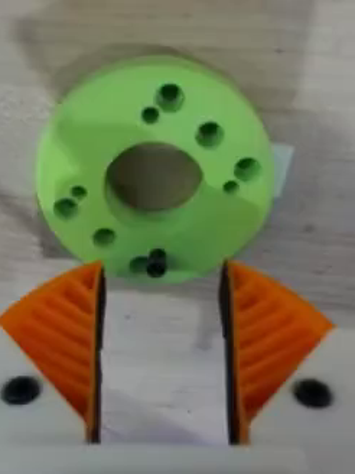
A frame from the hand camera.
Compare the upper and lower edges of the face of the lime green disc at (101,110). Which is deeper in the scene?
lower
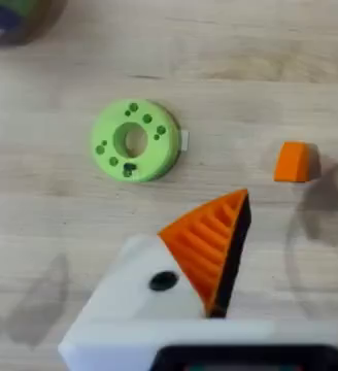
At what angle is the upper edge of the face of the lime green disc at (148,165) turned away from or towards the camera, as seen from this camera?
away by 4 deg
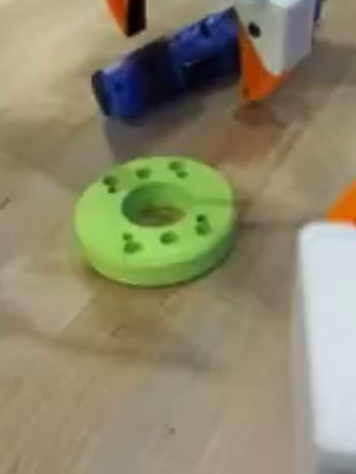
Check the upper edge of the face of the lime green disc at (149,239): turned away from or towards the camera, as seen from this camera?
away
